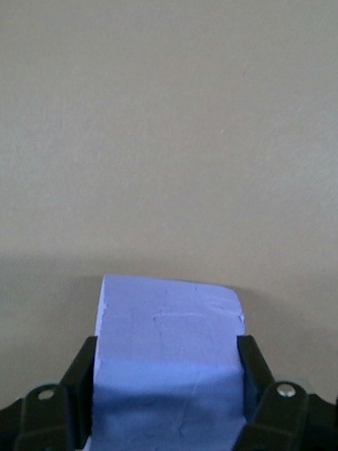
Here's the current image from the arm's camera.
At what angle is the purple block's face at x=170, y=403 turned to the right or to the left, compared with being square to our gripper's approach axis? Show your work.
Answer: Normal (right, down, forward): [0.06, 0.27, -0.96]
Fingers: [0.06, -0.16, 0.99]
Result: to the right by 7 degrees
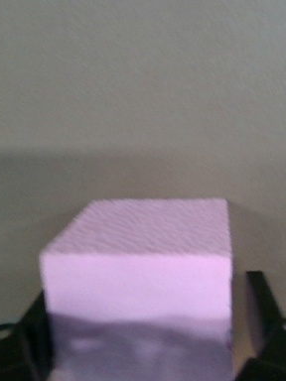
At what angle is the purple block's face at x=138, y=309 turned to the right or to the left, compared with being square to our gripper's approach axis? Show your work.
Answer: Normal (right, down, forward): [-0.17, 0.29, -0.94]
Fingers: [0.10, -0.23, 0.97]
Result: to the left by 5 degrees
